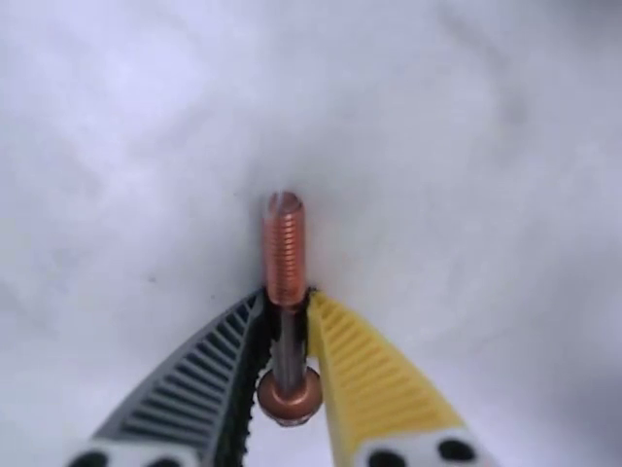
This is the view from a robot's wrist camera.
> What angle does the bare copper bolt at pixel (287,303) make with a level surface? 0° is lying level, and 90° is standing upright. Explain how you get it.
Ends: lower (290,425); upper (283,192)
Axis, upper to lower (right, down, forward): x=0.00, y=0.88, z=0.48
Up: x=0.07, y=0.60, z=-0.80
Result: 8°.
